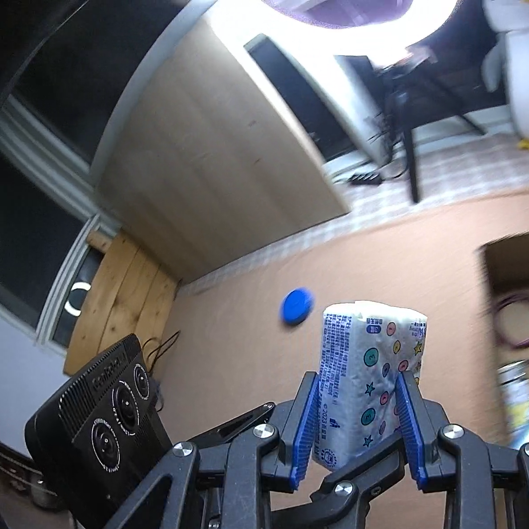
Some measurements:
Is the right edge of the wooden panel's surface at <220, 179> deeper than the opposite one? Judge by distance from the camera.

nope

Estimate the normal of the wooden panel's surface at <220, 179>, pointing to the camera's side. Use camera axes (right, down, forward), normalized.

x=-0.38, y=0.71, z=-0.60

